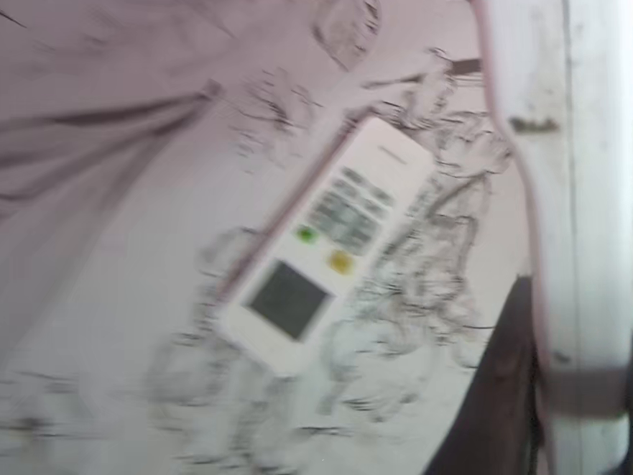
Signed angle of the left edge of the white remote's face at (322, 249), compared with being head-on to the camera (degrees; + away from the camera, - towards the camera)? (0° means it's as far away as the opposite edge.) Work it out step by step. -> Normal (right, down, forward): [-0.27, -0.06, -0.96]
Result: 15
